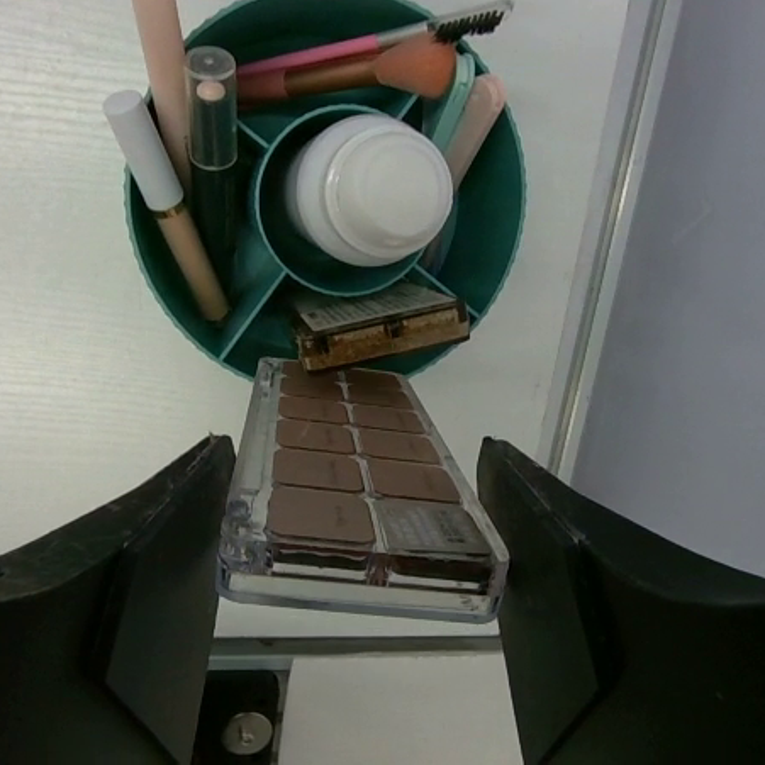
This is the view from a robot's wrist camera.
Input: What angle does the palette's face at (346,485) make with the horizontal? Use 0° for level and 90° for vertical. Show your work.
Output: Normal (right, down, forward): x=0.14, y=-0.95, z=-0.27
Up: x=0.24, y=0.28, z=-0.93
Result: 89°
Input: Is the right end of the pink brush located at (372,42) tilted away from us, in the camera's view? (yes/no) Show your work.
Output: Ends: right (512,12); left (237,72)
Axis, left to right (right, down, forward): x=0.91, y=0.03, z=-0.42
Result: no
